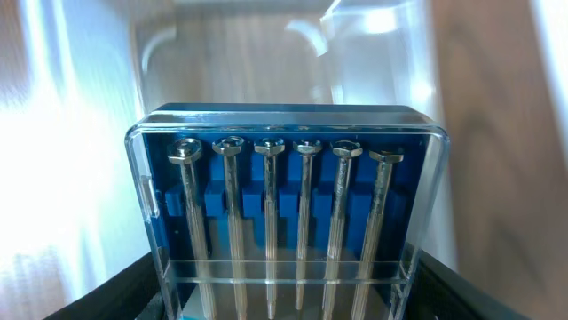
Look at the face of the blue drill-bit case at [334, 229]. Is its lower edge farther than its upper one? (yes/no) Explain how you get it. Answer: Normal (right, down, forward): [-0.01, 0.37, -0.93]
Result: Yes
